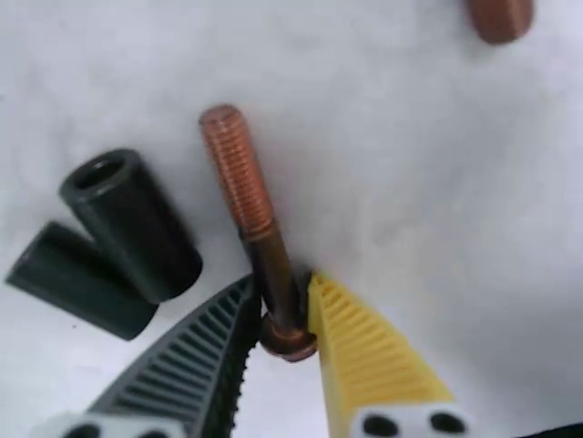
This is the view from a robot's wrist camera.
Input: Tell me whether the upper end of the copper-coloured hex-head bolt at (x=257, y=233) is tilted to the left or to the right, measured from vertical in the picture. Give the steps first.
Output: Ends: upper (x=218, y=105); lower (x=297, y=360)
Result: To the left
